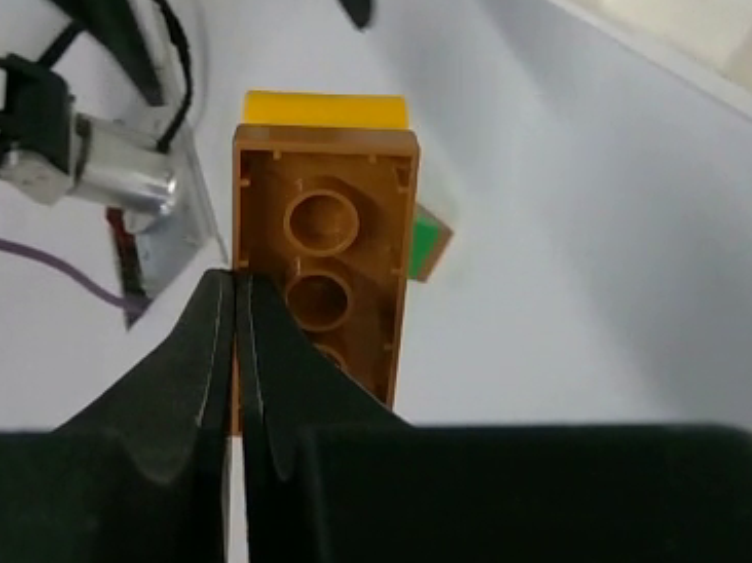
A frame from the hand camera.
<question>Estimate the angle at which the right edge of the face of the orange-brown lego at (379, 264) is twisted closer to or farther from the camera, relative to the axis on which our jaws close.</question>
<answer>Closer to the camera by 6 degrees</answer>
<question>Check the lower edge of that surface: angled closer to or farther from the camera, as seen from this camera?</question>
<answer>Farther from the camera</answer>
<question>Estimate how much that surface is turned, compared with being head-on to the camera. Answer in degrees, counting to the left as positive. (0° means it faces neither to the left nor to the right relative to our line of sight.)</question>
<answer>-3</answer>
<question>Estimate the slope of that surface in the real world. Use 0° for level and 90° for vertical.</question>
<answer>57 degrees</answer>
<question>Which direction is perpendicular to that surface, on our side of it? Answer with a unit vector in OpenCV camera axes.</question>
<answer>[0.04, 0.44, -0.90]</answer>
